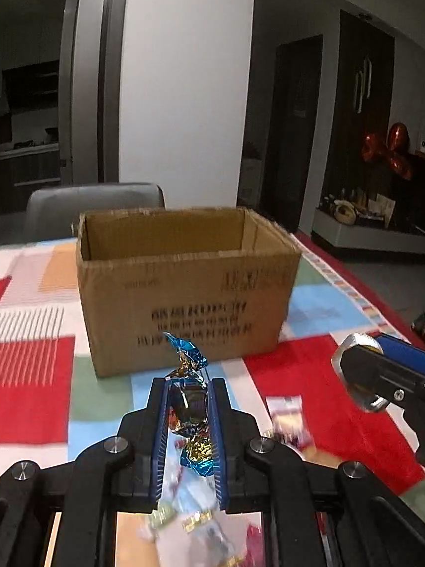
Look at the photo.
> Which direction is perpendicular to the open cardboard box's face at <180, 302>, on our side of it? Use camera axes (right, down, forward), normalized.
(0.31, 0.53, -0.79)
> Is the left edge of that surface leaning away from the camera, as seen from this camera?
No.
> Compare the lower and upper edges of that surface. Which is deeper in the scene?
The lower edge.
